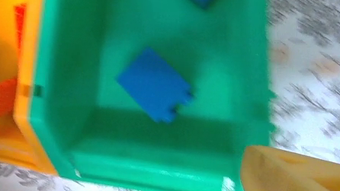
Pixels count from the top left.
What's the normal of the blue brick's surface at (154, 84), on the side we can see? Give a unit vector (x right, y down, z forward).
(-0.14, -0.04, -0.99)
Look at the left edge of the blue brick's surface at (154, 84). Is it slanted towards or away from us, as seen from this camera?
Away
